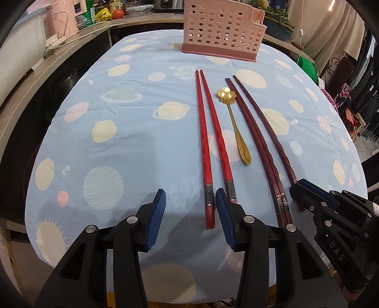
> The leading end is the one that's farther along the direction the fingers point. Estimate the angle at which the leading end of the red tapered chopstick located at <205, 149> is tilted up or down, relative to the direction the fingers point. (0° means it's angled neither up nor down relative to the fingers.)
46° up.
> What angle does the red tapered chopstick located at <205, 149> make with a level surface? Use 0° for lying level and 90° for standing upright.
0°.
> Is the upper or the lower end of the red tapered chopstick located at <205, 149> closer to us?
The lower end.
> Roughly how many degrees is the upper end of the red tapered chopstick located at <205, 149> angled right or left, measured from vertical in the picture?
5° left.
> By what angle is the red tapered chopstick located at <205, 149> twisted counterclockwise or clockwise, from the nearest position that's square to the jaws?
2° counterclockwise.
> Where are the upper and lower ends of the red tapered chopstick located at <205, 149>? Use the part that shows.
<196, 70> and <211, 228>
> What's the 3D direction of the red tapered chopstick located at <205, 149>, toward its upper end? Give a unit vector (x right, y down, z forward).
x=-0.03, y=-0.88, z=0.48
